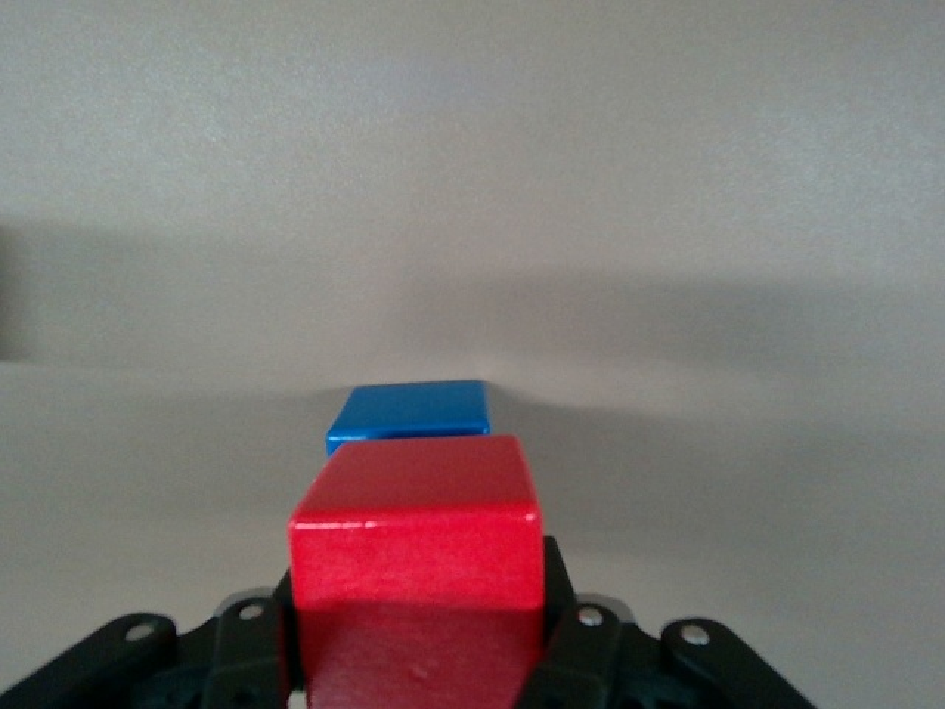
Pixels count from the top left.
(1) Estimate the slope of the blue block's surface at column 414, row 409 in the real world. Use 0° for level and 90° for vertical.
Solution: 88 deg
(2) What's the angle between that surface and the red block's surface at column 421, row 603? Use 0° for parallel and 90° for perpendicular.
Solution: 84 deg
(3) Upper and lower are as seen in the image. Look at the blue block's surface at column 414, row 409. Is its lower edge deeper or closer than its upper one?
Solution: closer
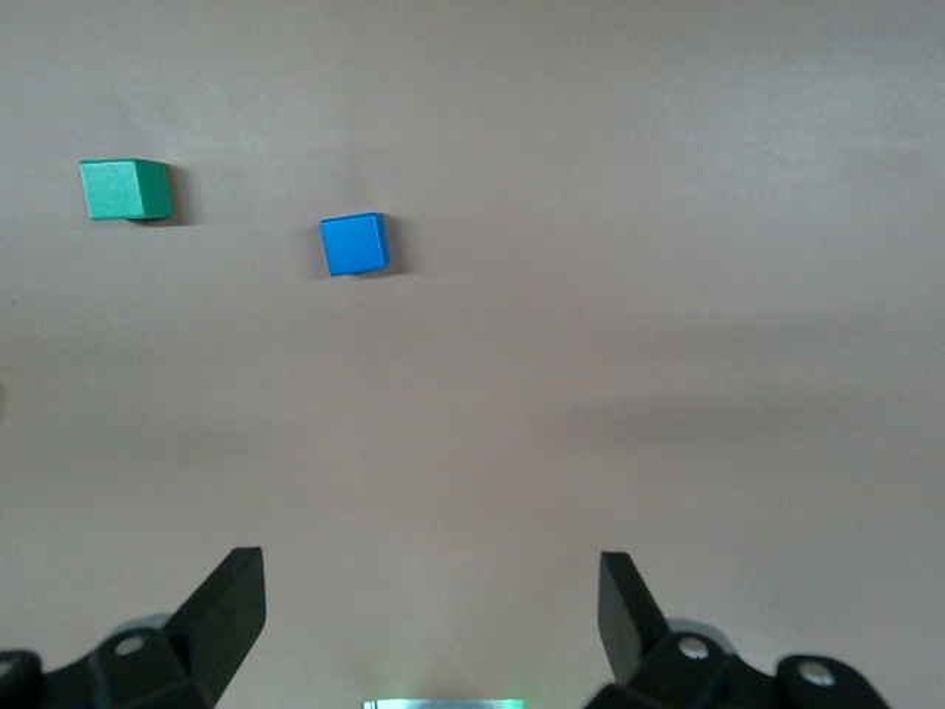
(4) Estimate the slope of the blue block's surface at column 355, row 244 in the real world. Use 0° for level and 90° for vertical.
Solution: 2 deg
